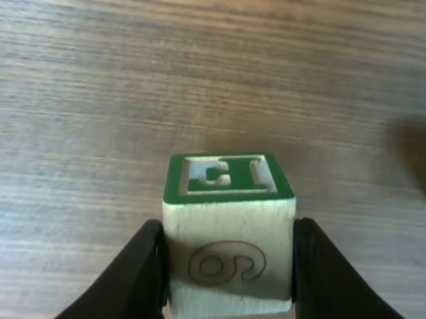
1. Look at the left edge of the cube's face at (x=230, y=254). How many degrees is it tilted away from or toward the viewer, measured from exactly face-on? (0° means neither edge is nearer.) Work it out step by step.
Normal (right, down, forward): (0.02, 0.34, -0.94)
Result: Toward the viewer by 4 degrees
